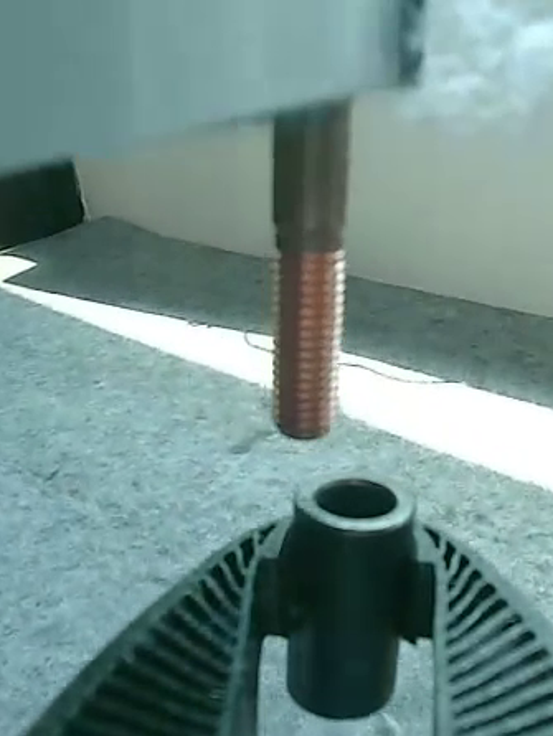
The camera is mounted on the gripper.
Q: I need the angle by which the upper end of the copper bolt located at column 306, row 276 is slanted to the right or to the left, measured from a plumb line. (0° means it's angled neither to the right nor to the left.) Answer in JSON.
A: {"direction": "right", "degrees": 7}
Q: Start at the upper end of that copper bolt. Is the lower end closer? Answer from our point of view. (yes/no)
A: No
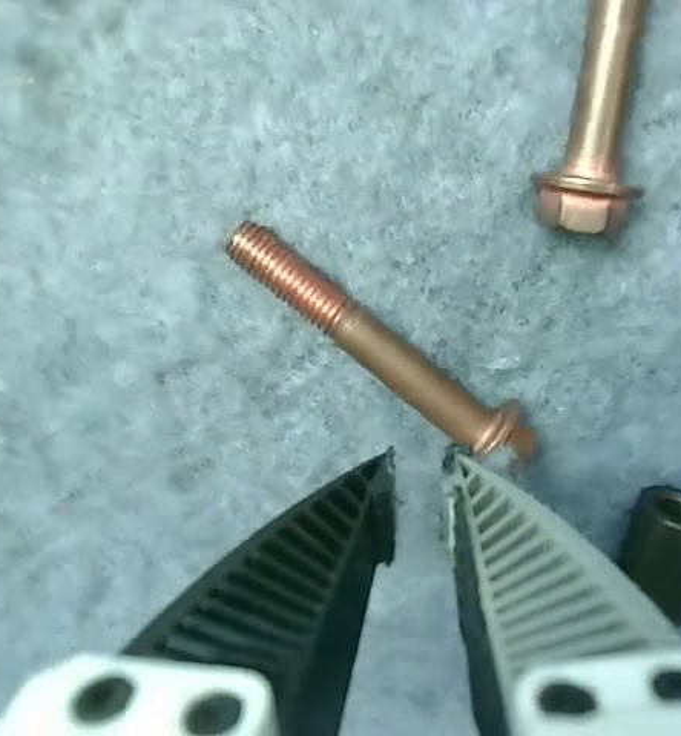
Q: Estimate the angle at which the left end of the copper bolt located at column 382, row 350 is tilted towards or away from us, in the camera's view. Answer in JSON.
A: {"direction": "none", "degrees": 0}
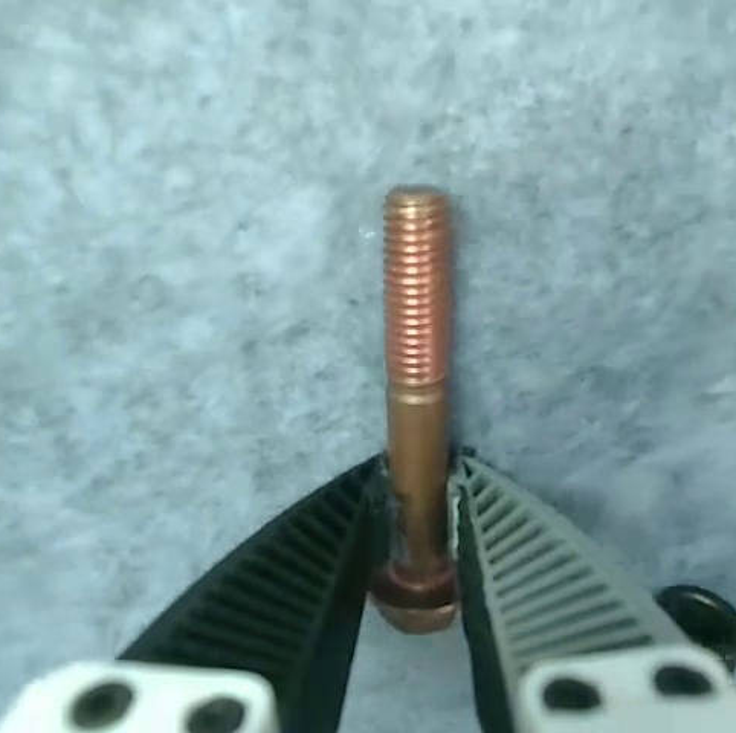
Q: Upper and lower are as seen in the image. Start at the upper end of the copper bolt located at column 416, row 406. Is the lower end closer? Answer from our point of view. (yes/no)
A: No
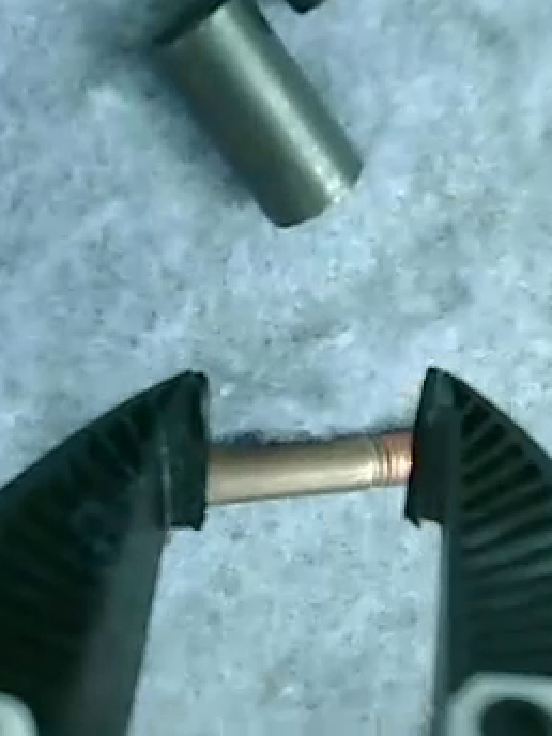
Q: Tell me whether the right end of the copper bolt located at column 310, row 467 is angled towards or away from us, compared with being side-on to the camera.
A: Away
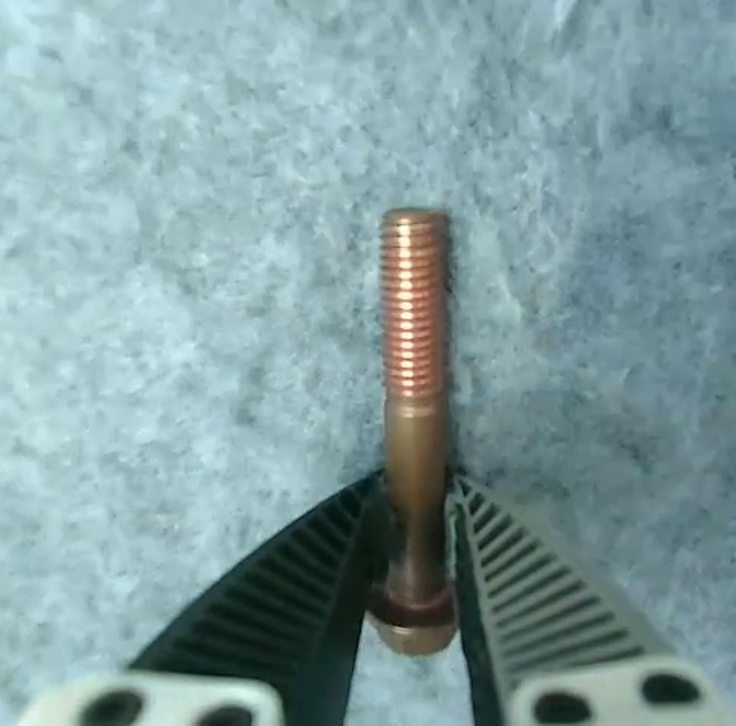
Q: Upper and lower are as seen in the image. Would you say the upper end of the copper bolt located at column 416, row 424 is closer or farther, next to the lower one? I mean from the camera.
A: Closer
